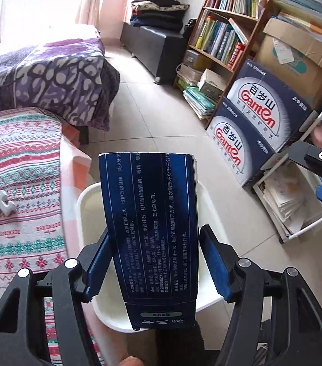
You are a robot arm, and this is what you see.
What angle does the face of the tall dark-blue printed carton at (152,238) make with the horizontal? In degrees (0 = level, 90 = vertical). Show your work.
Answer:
Normal (right, down, forward): (0.02, 0.07, -1.00)
Up: (0.24, -0.55, -0.80)
Result: 40 degrees
